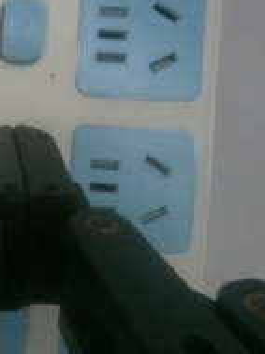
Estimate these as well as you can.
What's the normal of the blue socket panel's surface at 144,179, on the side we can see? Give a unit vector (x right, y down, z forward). [0.31, 0.13, -0.94]
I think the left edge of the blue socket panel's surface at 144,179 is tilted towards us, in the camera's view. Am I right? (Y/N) Y
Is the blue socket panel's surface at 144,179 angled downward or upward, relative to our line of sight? Downward.
